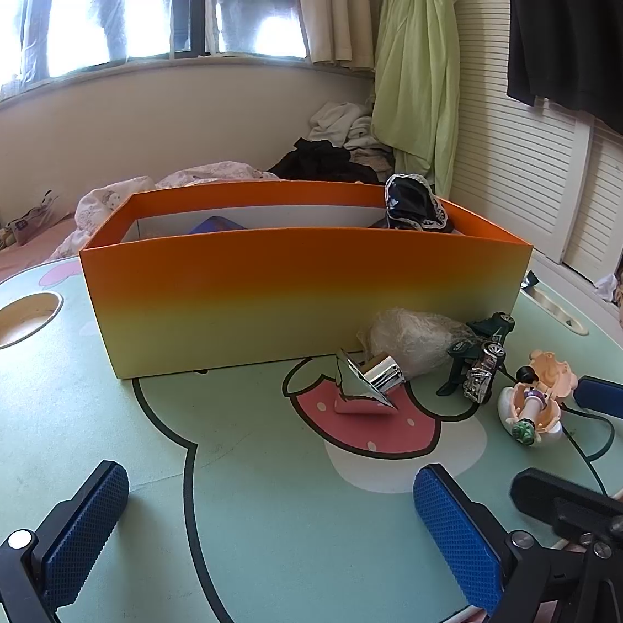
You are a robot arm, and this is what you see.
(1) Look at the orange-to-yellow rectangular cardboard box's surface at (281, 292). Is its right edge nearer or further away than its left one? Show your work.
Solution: Normal (right, down, forward): (0.26, 0.56, -0.78)
Result: Further away.
